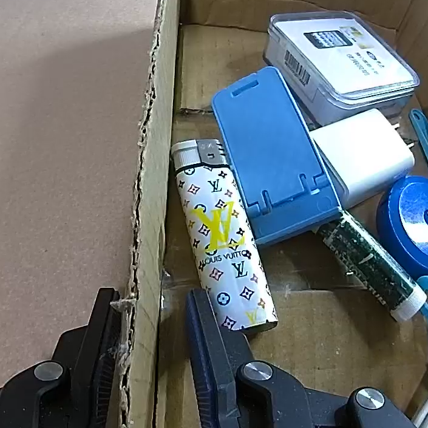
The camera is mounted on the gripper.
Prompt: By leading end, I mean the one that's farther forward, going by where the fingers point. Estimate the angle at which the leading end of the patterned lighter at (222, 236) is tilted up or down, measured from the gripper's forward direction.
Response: up by 42°

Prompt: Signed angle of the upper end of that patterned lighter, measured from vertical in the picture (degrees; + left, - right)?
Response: 16

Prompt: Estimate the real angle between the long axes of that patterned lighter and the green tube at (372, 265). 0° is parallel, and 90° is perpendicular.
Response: 25°

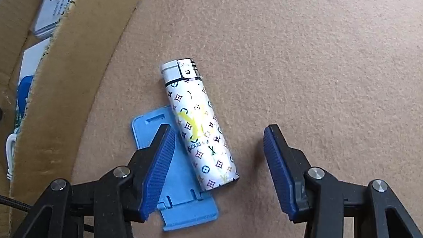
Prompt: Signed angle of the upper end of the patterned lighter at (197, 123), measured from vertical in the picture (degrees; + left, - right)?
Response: 20

